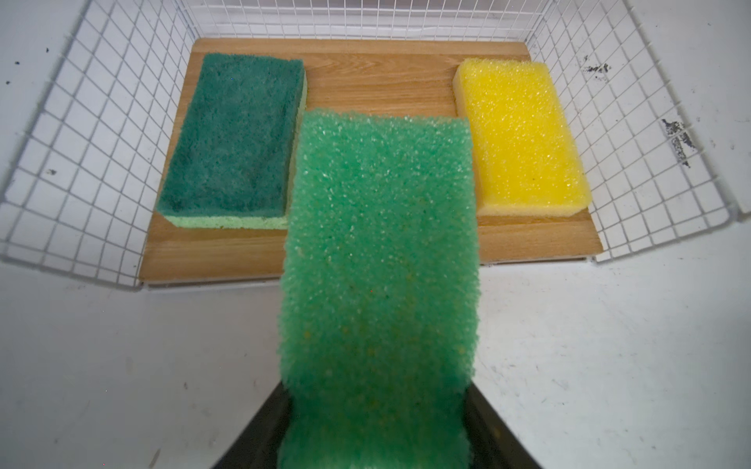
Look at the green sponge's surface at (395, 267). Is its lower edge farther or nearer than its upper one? nearer
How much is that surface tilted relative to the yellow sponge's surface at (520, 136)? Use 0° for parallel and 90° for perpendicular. 2°
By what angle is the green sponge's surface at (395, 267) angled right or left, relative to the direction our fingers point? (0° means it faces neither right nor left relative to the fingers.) 4° right
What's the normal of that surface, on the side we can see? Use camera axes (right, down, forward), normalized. x=0.07, y=-0.30, z=-0.95
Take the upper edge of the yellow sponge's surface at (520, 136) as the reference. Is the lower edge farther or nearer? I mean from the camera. nearer
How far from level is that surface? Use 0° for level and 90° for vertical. 1°
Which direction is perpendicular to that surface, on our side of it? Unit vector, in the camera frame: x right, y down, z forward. x=0.06, y=-0.34, z=-0.94
